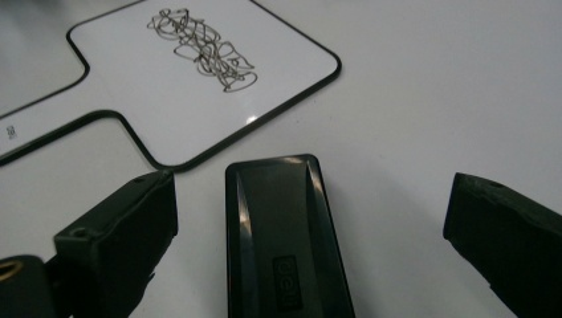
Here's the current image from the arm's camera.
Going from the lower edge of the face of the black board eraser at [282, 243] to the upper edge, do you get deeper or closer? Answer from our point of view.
deeper
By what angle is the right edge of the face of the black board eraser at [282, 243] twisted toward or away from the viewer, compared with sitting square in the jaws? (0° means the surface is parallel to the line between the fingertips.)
toward the viewer by 3°
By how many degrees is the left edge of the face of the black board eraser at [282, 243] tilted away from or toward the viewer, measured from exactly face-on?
away from the viewer by 2°
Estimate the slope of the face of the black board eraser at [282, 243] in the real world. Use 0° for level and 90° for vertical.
2°
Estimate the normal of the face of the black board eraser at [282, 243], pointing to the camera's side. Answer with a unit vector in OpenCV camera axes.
x=-0.05, y=-0.55, z=-0.83
